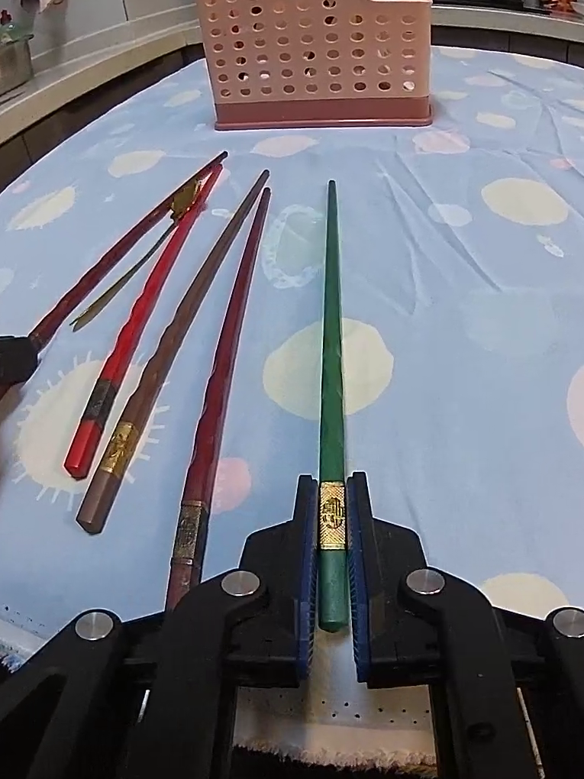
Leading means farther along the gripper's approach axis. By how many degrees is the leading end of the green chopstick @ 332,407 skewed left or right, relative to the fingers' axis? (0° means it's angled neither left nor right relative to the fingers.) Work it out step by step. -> Ends: upper 332,181; lower 332,631
Axis, lower to upper (right, down, forward): (0.06, -0.74, 0.67)
Fingers: (0.08, -0.29, 0.95)
Result: 0 degrees
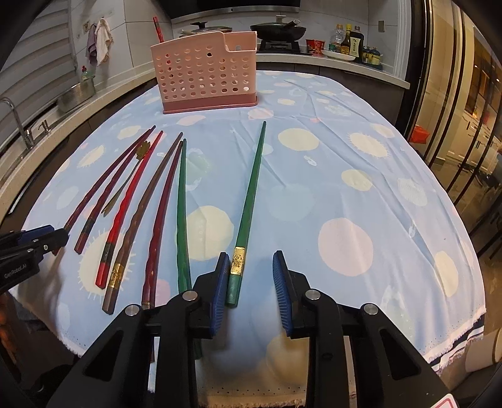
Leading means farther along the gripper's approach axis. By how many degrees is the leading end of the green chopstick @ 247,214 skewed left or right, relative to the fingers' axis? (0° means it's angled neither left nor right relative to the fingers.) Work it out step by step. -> Ends: upper 265,121; lower 230,306
Axis, lower to upper (right, down, forward): (0.13, -0.73, 0.67)
Fingers: (0.00, -0.22, 0.98)
Result: right by 9 degrees
